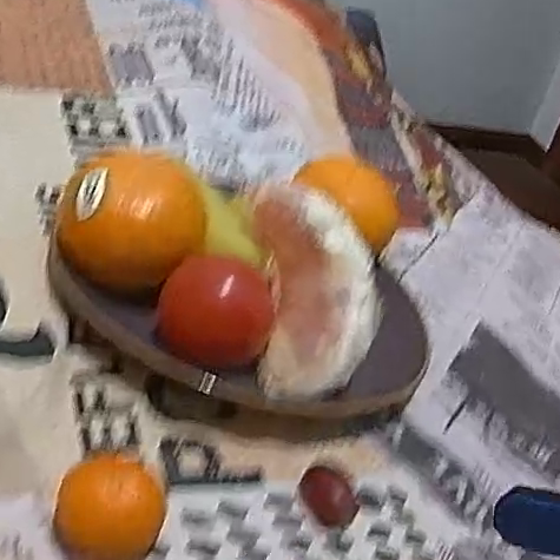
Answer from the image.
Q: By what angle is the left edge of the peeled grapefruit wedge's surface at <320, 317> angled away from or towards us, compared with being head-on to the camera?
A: away by 11 deg
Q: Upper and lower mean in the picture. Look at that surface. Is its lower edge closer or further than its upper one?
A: closer
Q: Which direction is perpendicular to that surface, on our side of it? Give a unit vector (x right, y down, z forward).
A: x=-0.23, y=-0.40, z=-0.89
